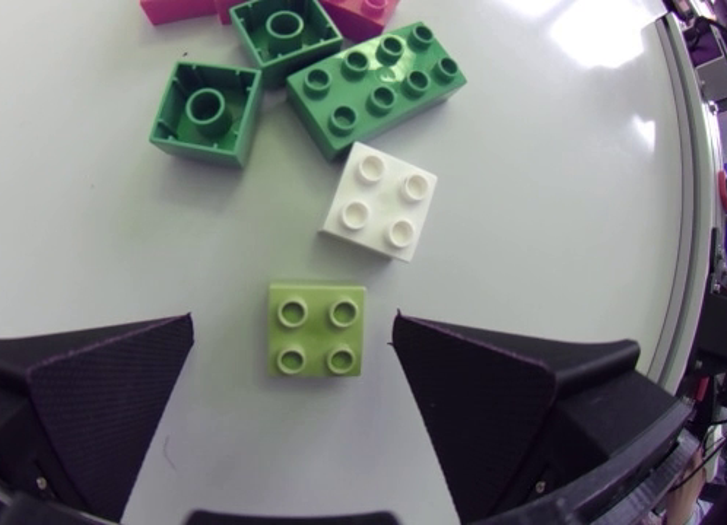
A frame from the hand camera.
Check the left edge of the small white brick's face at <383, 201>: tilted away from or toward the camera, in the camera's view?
toward
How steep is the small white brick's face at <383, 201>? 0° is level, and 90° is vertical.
1 degree
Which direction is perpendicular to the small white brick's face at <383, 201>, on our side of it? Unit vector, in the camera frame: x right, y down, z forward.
(0.21, 0.08, -0.97)
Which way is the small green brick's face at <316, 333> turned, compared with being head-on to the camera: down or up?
down
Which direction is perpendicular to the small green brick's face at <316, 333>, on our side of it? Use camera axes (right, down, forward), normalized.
(0.20, 0.11, -0.97)
